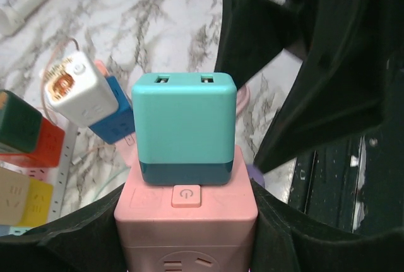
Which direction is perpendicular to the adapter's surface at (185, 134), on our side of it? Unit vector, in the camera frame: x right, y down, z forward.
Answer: [0.01, 0.42, -0.91]
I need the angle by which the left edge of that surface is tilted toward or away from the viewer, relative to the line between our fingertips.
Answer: 1° toward
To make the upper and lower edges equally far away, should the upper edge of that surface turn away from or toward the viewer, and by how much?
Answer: Turn it 25° away from the viewer
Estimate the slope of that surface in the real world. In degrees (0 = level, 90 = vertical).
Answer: 47°
